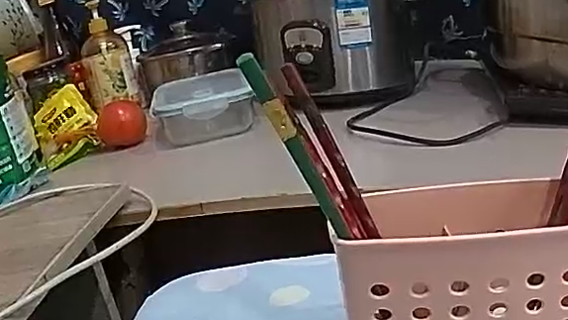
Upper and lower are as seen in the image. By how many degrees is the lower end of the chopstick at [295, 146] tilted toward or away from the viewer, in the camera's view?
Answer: 27 deg away from the viewer.
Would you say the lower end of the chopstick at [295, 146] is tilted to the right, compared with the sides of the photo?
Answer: Yes.
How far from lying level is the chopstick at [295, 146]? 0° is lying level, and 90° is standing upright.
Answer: 71 deg.
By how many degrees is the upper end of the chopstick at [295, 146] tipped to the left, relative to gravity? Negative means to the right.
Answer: 17
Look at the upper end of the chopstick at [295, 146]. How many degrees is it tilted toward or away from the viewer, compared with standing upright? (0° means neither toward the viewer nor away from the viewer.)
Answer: 10 deg toward the viewer.
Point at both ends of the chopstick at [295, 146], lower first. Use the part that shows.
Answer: [346, 240] and [241, 55]
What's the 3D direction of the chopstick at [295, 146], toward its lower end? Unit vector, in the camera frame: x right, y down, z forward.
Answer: x=0.44, y=0.78, z=0.45
